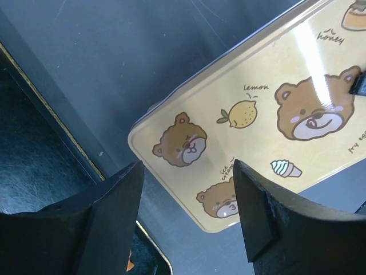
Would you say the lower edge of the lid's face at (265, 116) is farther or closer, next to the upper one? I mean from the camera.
Farther.

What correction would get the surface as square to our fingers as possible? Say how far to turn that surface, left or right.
Turn it 1 deg left.

